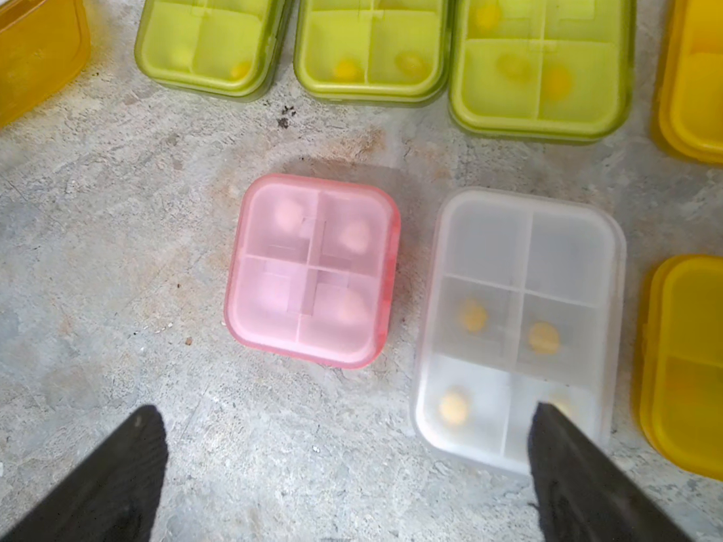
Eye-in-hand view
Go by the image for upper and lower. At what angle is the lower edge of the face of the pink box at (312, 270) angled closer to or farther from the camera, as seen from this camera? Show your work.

Normal (right, down, forward): (-0.11, -0.05, -0.99)
Result: 3 degrees closer

